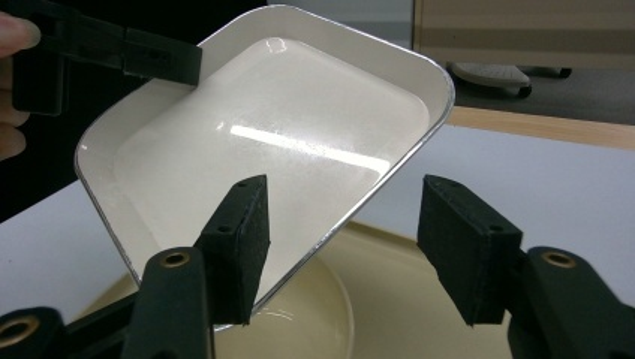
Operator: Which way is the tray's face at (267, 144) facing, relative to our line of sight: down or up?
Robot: Up
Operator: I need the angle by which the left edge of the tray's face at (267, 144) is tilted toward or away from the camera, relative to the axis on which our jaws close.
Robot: 9° away from the camera
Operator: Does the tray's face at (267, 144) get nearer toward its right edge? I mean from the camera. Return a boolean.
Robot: True
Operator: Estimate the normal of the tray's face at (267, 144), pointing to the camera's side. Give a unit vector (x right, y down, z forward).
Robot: [-0.15, -0.47, -0.87]
